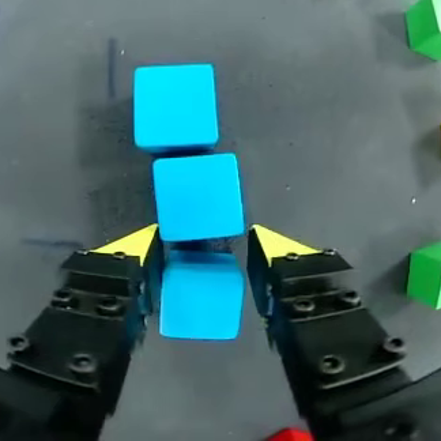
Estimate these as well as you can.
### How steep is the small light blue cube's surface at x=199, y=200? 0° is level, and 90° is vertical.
1 degree

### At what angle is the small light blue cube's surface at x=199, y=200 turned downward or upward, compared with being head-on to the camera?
Down by 6 degrees

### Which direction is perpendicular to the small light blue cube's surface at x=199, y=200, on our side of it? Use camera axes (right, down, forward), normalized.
[0.07, 0.18, -0.98]

